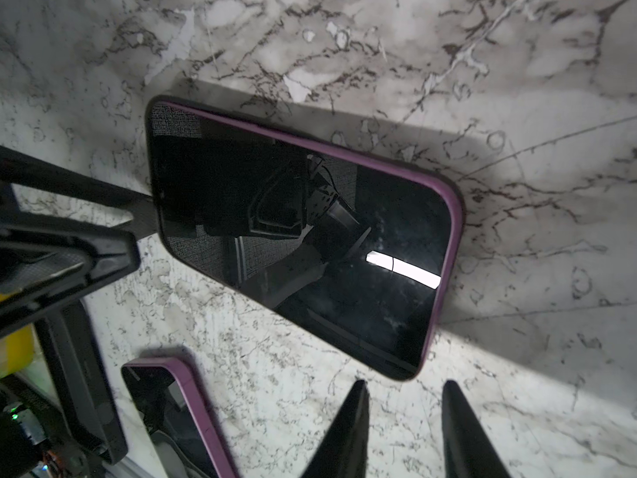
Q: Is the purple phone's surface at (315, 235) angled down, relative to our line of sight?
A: Yes
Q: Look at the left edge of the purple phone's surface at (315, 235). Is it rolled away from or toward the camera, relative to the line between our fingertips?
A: Away from the camera
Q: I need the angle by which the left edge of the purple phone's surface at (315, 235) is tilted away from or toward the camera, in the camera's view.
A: Away from the camera by 39°
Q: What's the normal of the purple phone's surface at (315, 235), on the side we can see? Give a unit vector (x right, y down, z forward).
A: x=-0.59, y=0.29, z=-0.75
